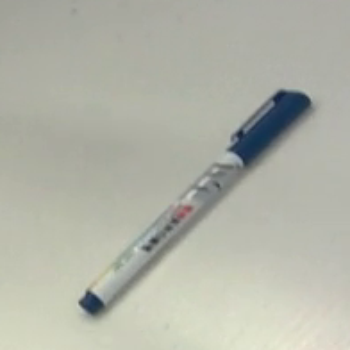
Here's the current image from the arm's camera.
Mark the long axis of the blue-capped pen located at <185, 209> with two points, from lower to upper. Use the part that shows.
<85, 309> and <301, 93>
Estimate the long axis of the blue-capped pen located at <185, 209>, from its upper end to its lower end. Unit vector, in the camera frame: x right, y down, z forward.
x=-0.62, y=0.70, z=-0.36
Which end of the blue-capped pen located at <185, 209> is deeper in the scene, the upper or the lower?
upper
